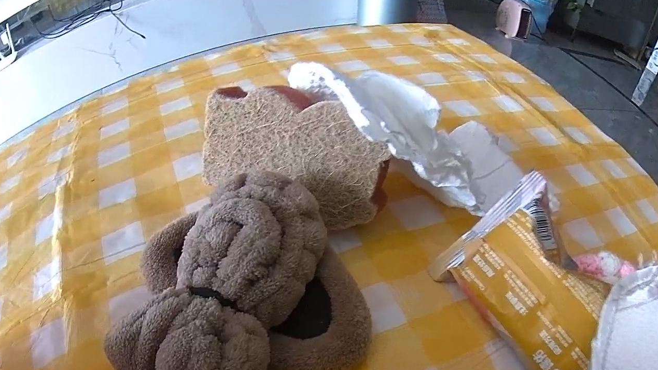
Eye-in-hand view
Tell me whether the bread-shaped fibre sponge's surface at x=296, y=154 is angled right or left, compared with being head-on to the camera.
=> Left.
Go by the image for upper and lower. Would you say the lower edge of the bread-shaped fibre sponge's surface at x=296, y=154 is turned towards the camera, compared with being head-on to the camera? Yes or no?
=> No.
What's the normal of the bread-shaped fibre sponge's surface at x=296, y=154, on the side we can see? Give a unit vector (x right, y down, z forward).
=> [-0.36, 0.26, -0.90]
